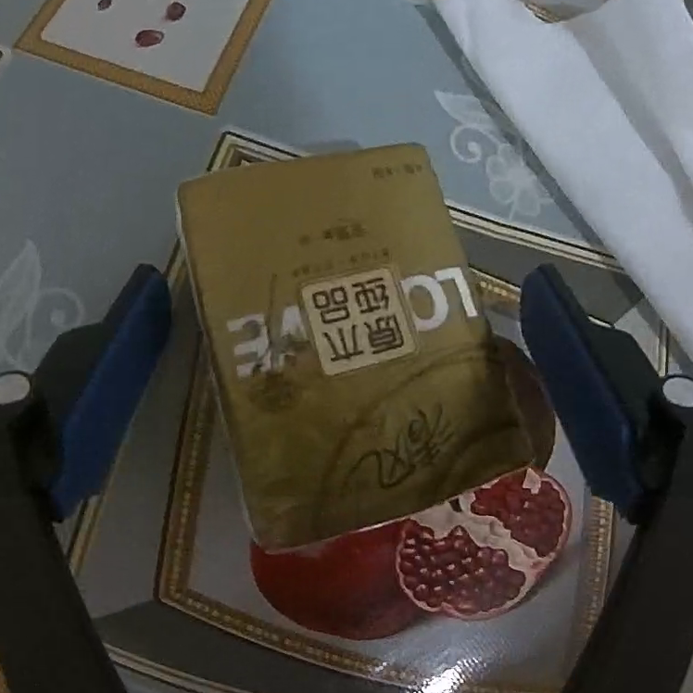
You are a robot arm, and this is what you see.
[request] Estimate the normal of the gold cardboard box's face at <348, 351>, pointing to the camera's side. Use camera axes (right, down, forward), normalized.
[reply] [0.17, -0.12, -0.98]
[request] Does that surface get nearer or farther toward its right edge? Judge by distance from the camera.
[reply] farther
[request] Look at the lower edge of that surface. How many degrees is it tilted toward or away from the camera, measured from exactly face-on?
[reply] 7° toward
